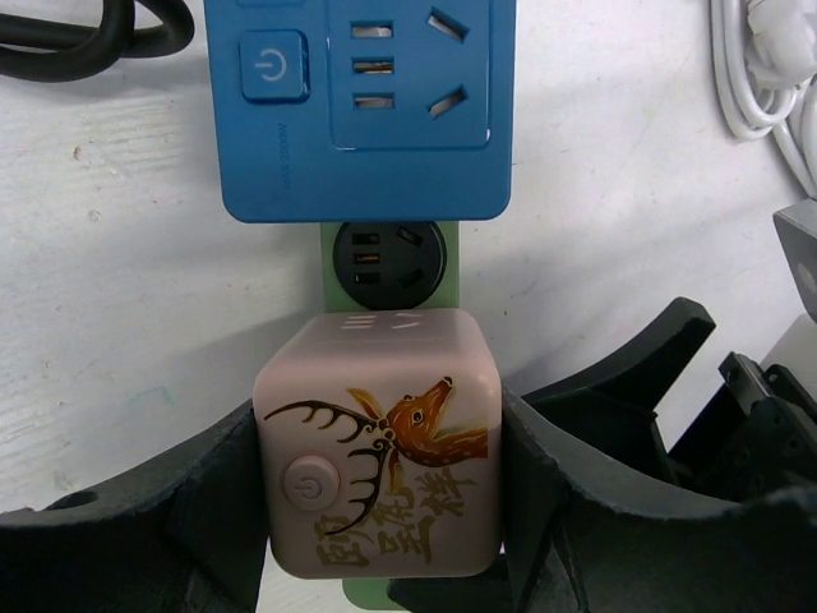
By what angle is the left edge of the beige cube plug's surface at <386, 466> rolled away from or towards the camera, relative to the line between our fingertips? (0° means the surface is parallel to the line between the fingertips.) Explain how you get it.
Normal (right, down, forward): x=-0.02, y=0.17, z=-0.99
Line between the fingertips: x=1.00, y=0.00, z=0.00
Result: 1° away from the camera
